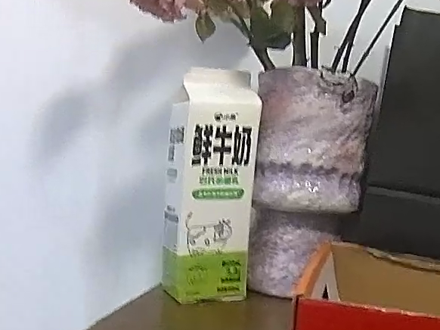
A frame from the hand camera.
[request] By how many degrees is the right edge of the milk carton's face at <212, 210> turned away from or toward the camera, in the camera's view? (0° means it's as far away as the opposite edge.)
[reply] away by 18 degrees
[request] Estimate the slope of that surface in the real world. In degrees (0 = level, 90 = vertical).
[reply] 89 degrees
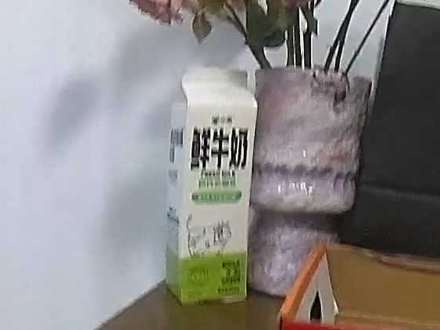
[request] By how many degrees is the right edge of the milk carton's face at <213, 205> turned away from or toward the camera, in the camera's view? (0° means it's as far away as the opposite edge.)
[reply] away by 17 degrees
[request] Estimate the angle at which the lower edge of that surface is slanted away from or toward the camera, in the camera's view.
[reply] away by 9 degrees
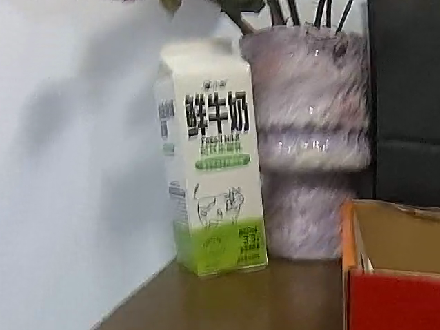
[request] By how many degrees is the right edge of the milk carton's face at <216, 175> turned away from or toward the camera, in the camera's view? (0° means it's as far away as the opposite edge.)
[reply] away by 19 degrees
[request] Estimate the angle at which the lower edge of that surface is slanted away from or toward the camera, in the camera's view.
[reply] away by 3 degrees
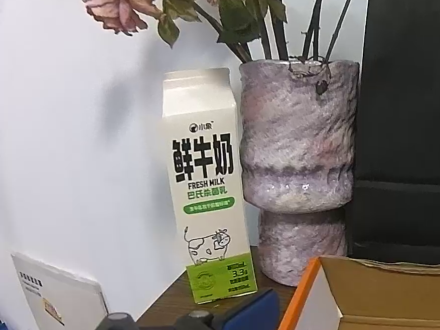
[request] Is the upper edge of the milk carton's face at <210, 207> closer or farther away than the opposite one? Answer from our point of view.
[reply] closer
